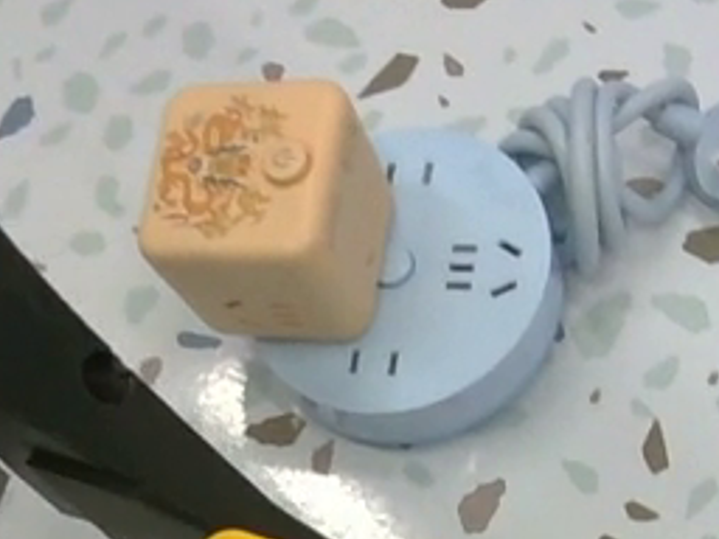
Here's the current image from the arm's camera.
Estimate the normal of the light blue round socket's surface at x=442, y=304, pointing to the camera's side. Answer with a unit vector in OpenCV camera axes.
x=-0.26, y=-0.45, z=-0.85

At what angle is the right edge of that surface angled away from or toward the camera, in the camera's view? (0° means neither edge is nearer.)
Toward the camera by 12 deg

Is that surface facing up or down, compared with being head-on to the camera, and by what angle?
Up by 26 deg

